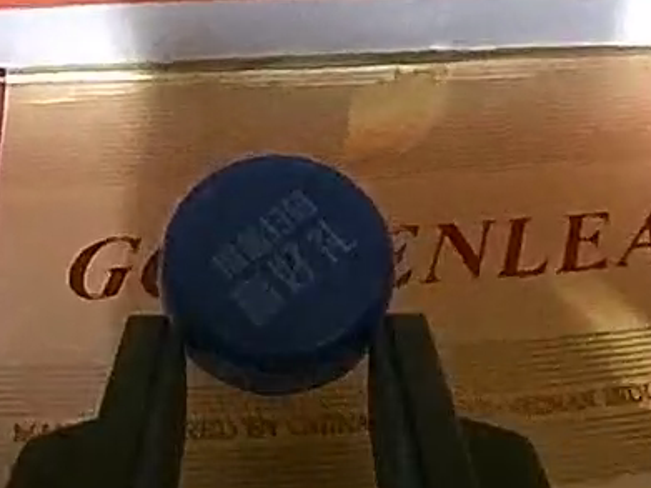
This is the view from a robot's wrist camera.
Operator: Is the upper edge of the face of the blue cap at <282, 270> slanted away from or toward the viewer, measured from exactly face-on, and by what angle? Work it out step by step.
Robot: Normal (right, down, forward): (0.05, -0.40, -0.91)
Result: Away from the viewer by 22 deg.
